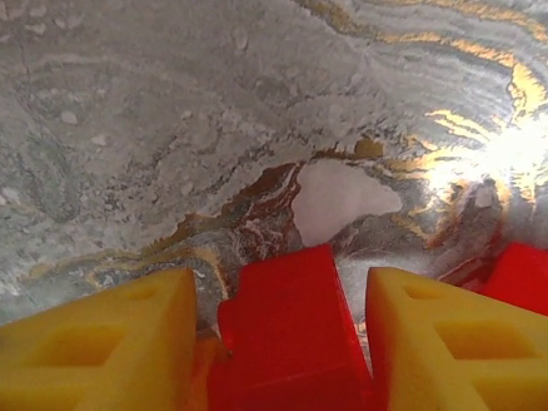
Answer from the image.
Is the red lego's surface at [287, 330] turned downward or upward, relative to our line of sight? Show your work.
Normal (right, down, forward): x=-0.26, y=-0.83, z=-0.49
Result: Upward

